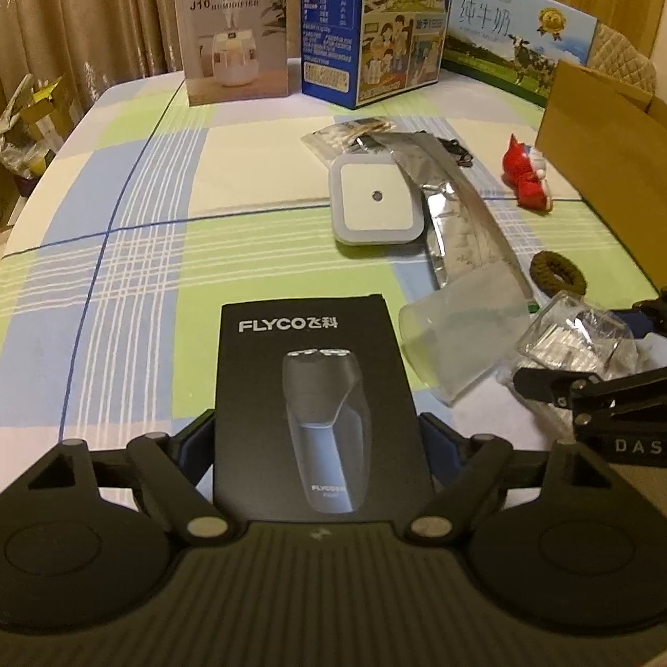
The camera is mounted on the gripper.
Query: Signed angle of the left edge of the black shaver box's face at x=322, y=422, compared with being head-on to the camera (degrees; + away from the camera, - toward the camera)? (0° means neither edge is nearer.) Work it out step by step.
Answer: Normal (right, down, forward): x=0.04, y=-0.60, z=-0.80
Result: -1
